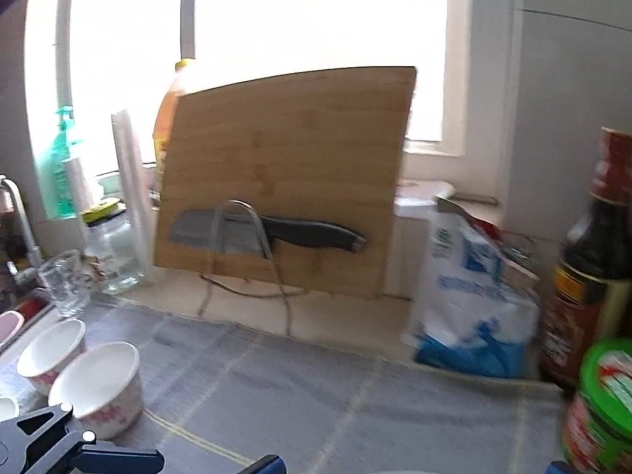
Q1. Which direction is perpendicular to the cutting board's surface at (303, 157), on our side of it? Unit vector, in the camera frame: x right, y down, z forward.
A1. [-0.49, -0.06, -0.87]

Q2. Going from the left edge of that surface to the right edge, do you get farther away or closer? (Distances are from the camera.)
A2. closer

